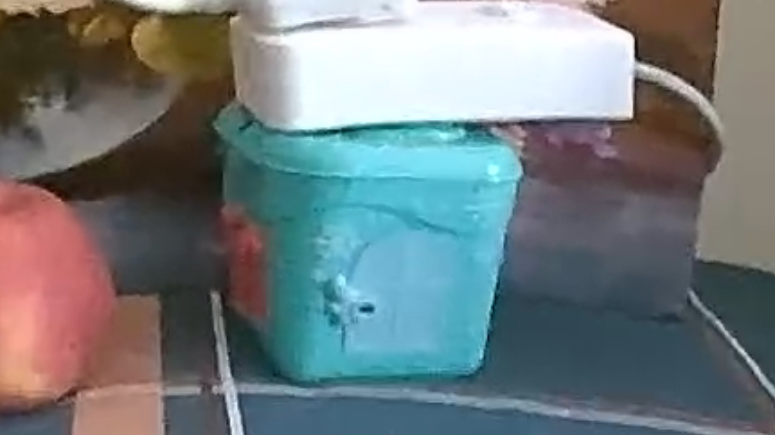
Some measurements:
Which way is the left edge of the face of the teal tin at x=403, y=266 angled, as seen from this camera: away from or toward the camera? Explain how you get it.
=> Normal (right, down, forward): (0.33, 0.37, -0.87)
Result: Toward.
